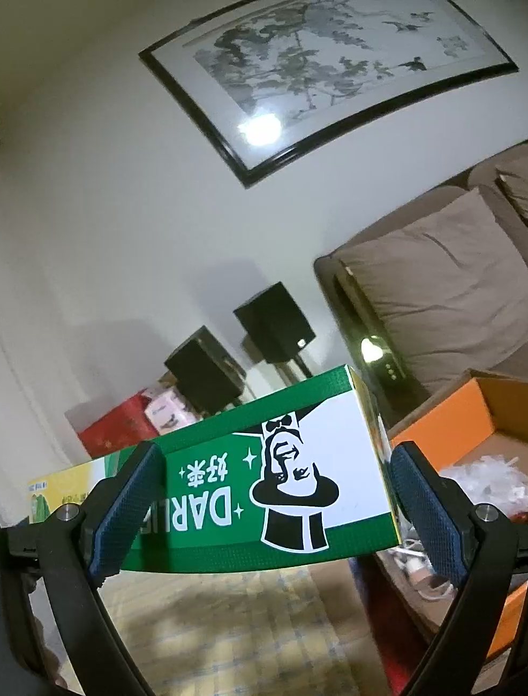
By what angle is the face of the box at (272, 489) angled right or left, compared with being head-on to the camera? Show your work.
Normal (right, down, forward): [-0.46, -0.35, -0.82]
Result: 26 degrees left

